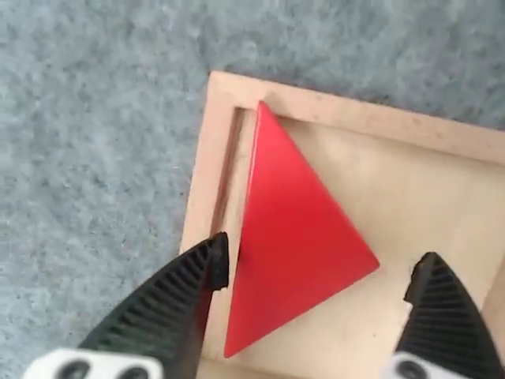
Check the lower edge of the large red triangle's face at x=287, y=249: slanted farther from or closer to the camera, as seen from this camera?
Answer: farther
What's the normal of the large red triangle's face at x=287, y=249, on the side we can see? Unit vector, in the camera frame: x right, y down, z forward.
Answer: (-0.07, 0.36, -0.93)
